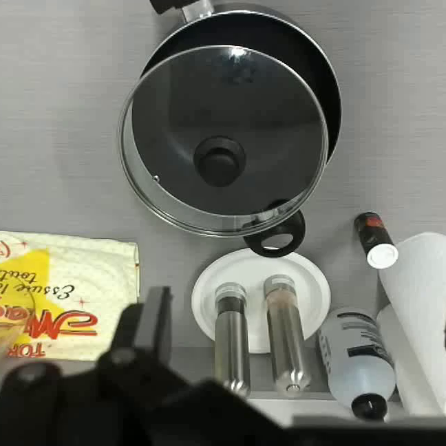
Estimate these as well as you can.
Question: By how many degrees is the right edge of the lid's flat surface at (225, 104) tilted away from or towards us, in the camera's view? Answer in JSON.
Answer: {"direction": "towards", "degrees": 3}

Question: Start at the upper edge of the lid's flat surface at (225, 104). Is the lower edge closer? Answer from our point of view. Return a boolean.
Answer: false

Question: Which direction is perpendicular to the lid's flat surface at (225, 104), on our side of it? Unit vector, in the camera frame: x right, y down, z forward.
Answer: (-0.06, 0.59, -0.80)

